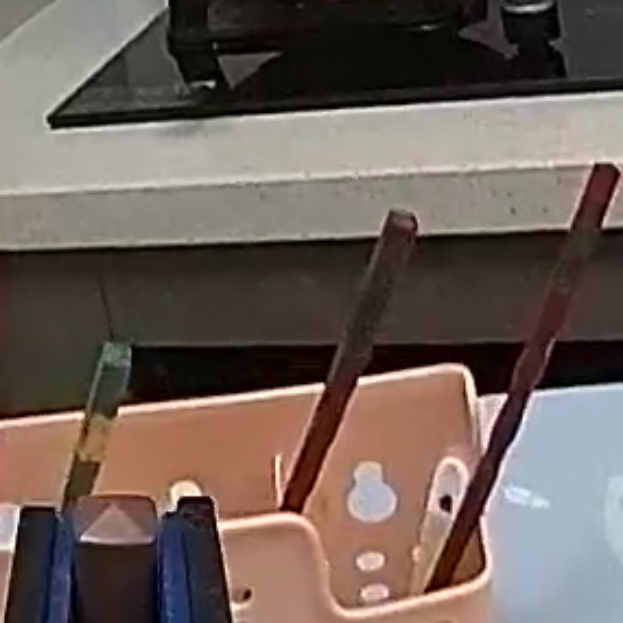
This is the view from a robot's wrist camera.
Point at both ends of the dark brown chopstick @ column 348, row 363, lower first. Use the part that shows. column 288, row 513 and column 406, row 212
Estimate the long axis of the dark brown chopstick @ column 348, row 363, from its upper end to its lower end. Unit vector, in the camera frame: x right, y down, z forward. x=-0.30, y=0.83, z=0.47
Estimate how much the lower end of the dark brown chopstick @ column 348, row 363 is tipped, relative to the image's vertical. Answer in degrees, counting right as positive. -21
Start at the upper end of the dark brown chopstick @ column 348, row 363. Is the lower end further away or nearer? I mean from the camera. further away
